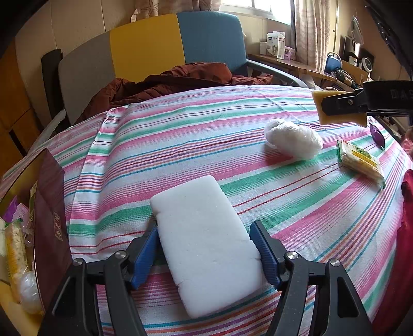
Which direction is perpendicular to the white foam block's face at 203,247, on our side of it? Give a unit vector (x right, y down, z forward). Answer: x=-0.04, y=-0.71, z=-0.70
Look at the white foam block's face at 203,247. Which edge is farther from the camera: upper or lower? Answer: upper
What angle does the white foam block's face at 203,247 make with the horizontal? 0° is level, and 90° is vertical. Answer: 1 degree
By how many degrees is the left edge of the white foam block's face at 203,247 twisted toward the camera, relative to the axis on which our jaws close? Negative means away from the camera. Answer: -3
